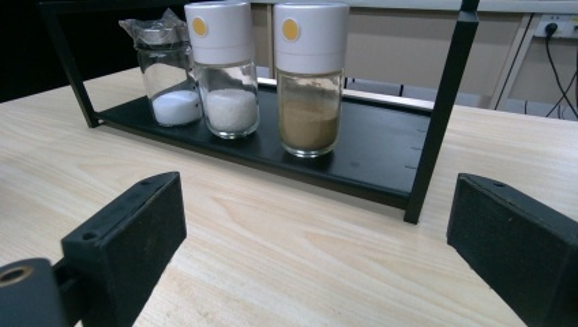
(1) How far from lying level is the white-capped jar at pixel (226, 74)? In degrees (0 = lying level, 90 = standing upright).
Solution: 86 degrees.
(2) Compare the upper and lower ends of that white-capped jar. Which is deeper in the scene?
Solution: Lower.
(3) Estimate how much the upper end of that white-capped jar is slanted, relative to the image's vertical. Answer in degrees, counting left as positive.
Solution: 8
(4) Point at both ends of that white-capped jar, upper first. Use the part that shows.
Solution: (216, 1) and (236, 137)
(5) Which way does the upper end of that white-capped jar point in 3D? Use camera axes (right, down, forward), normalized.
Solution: (-0.03, -0.83, -0.56)
